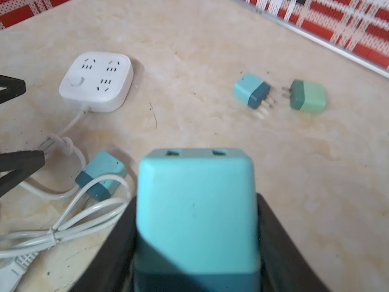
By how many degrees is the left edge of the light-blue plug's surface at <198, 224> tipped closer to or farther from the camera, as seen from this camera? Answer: 1 deg closer
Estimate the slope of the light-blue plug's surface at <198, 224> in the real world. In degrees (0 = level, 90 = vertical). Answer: 30 deg
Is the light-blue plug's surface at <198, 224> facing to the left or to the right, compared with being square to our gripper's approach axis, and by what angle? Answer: 0 deg
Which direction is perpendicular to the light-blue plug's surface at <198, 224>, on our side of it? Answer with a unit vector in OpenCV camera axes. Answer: (0.01, 0.05, -1.00)
